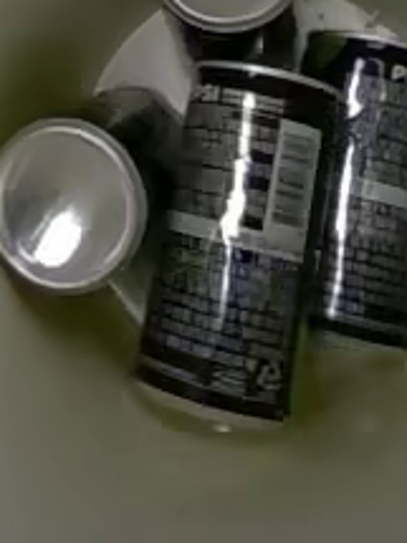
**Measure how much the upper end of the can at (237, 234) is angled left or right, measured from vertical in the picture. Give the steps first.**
Ends: upper (269, 67); lower (202, 420)
Result: 11° right.

